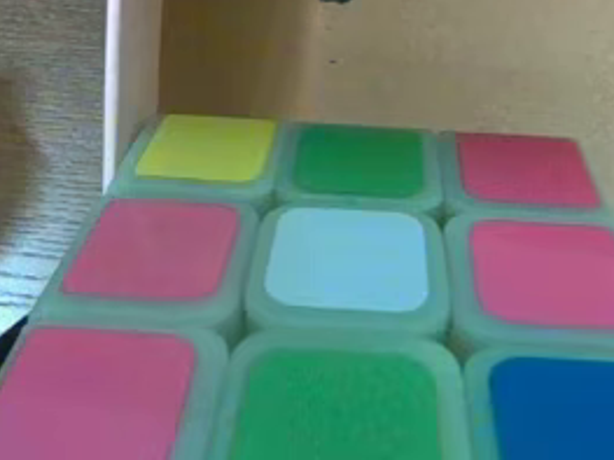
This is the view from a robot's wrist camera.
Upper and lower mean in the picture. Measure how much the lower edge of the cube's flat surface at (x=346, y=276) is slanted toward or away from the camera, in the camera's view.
Toward by 48°.
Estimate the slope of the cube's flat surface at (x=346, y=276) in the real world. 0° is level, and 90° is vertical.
74°.
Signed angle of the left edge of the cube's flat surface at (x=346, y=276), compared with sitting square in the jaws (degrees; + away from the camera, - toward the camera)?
1
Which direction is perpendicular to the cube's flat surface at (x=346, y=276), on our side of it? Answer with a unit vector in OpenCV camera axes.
[-0.02, -0.78, -0.63]
